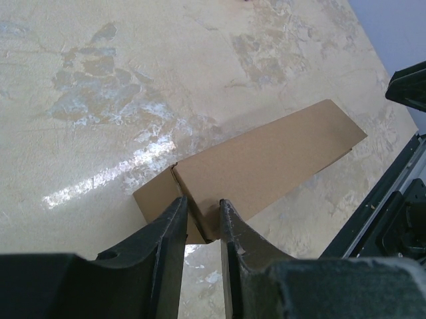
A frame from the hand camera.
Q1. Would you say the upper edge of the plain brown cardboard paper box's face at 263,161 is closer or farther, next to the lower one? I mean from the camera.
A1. Farther

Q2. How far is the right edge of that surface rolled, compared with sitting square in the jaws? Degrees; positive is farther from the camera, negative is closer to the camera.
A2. 24

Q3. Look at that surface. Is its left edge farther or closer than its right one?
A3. Closer

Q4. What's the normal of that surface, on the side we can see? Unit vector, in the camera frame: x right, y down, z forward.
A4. (0.40, -0.40, -0.82)

